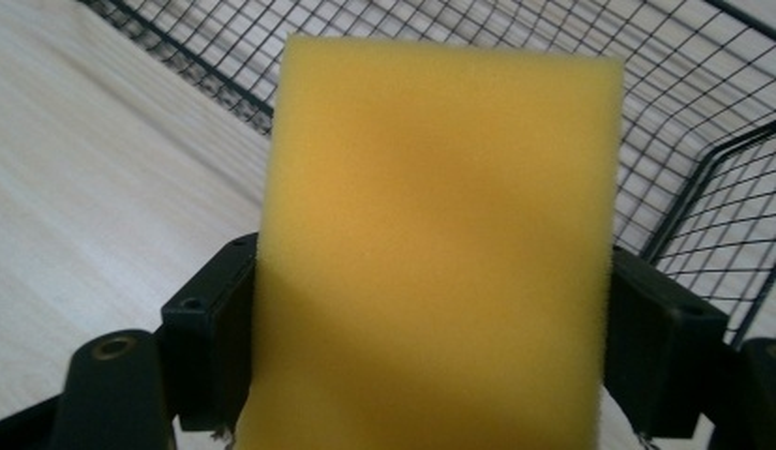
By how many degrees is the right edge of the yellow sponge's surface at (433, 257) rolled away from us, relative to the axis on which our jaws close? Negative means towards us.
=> -4
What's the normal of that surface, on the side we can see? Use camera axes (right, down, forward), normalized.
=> x=-0.04, y=-0.01, z=-1.00
